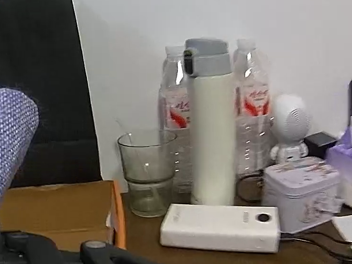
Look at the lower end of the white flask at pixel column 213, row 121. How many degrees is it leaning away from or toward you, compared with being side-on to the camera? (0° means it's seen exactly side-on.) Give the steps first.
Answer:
Ends: lower column 213, row 205; upper column 204, row 37
Axis, upper to lower (right, down, forward): x=0.07, y=0.96, z=0.28
Result: 16° away from me.
